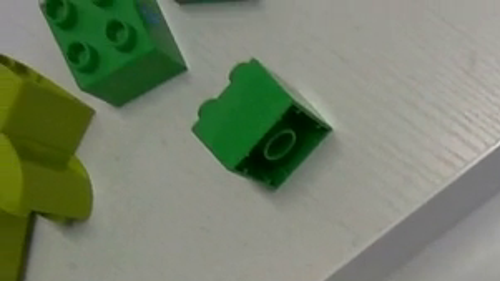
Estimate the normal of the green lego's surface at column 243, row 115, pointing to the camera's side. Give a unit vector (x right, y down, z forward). (-0.47, -0.23, -0.85)
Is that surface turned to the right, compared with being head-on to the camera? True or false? False
